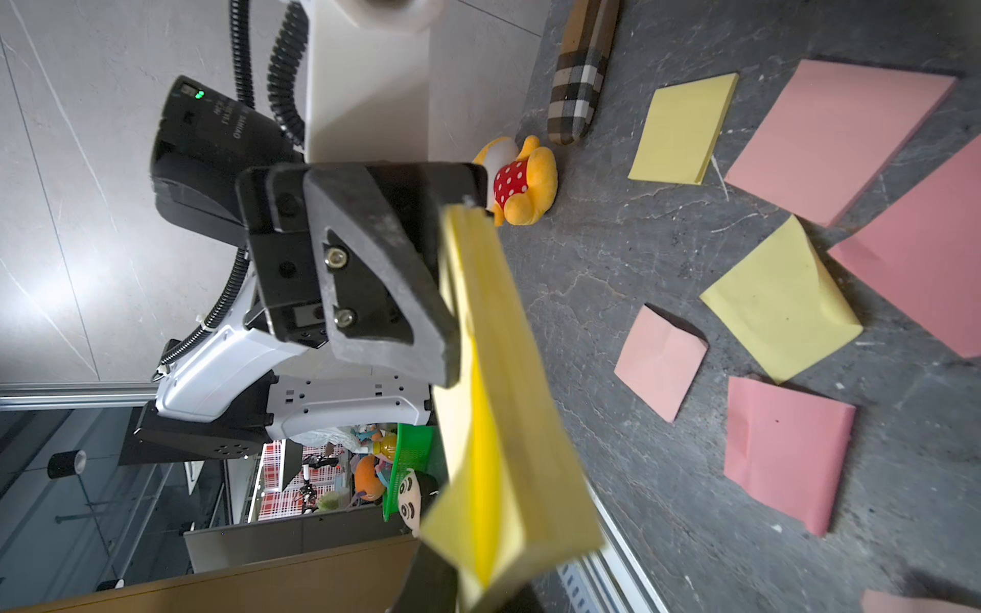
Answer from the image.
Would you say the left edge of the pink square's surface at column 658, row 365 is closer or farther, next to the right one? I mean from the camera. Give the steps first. Normal (right, down, forward): [-0.91, -0.05, -0.41]
Result: farther
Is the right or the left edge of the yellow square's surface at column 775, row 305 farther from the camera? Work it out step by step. Normal (right, down, forward): [-0.88, -0.05, -0.47]
Result: left
